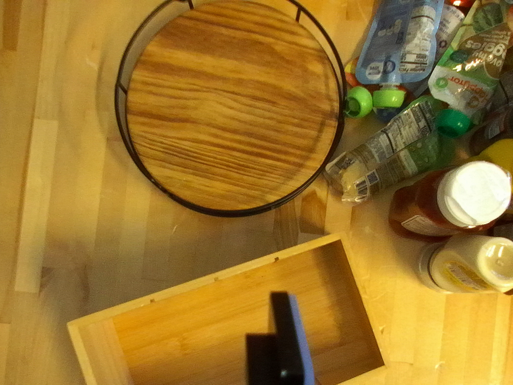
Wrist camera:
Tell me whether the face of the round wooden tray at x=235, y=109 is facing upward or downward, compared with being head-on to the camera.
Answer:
upward
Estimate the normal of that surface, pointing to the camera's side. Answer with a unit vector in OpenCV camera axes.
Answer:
(0.02, -0.17, -0.99)
